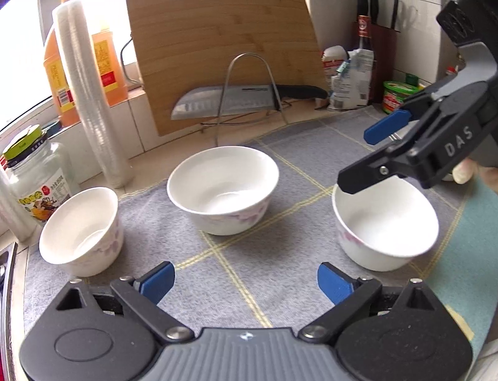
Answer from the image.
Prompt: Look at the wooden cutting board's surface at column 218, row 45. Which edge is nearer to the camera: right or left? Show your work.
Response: Normal (right, down, forward): x=0.47, y=0.24, z=-0.85
Result: Left.

